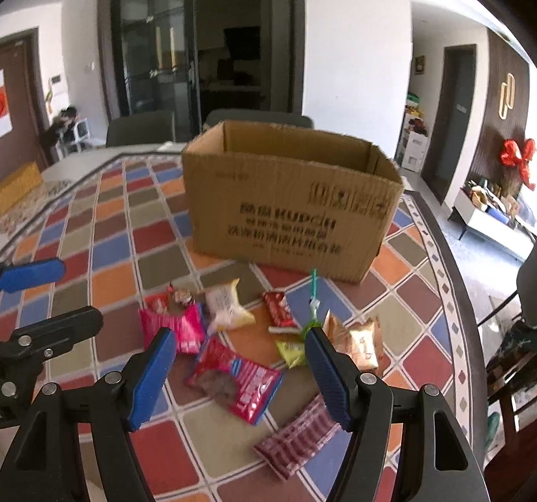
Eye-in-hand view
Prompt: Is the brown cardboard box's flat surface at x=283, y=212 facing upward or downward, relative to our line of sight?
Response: Down

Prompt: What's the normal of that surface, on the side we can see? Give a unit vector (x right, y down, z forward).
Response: [-0.20, 0.68, -0.71]

